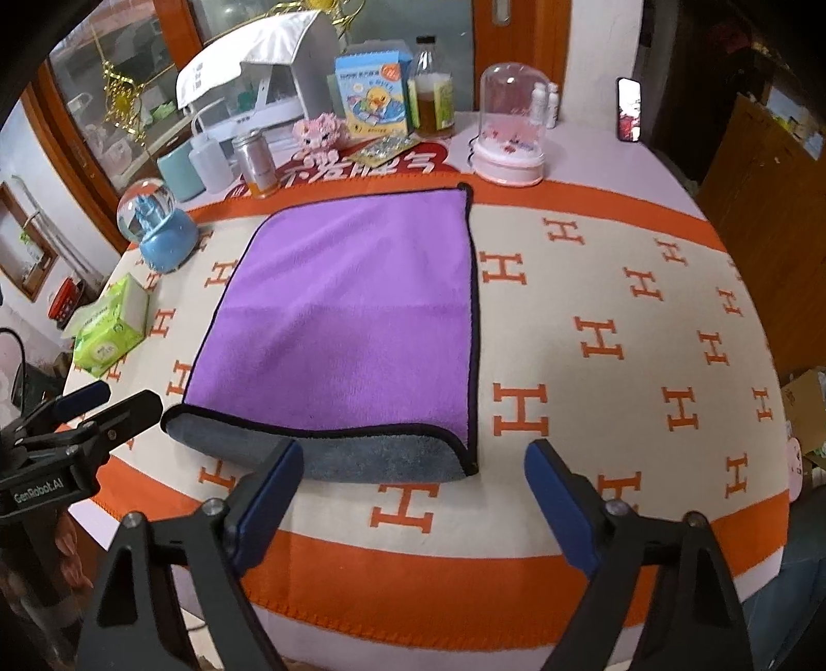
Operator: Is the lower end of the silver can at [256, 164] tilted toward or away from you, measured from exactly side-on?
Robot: Away from me.
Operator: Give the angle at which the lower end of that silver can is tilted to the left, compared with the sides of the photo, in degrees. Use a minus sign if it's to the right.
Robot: -19
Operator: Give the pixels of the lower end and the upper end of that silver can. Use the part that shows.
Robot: [268, 195] and [246, 132]
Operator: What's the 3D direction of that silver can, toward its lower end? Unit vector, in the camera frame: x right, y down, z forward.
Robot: [0.09, 0.63, 0.78]
